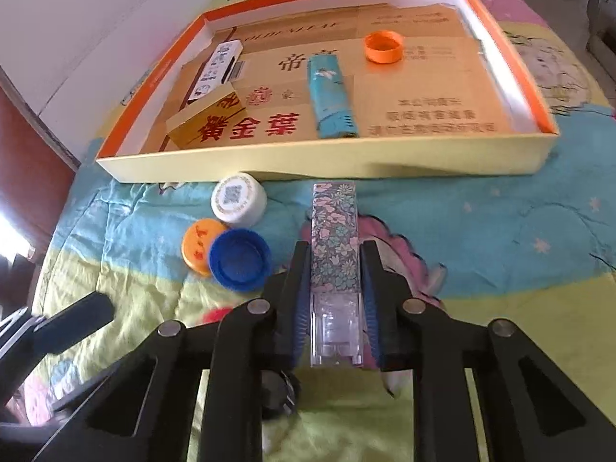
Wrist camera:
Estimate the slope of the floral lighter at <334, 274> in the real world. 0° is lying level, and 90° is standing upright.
3 degrees
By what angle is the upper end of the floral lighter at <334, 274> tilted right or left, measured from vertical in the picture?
left by 2 degrees
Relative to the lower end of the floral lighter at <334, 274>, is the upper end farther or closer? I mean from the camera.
farther
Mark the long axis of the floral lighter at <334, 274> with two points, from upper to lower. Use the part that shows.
<332, 181> and <338, 367>
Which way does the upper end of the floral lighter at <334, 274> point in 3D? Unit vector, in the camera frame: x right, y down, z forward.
[0.01, -0.93, 0.36]
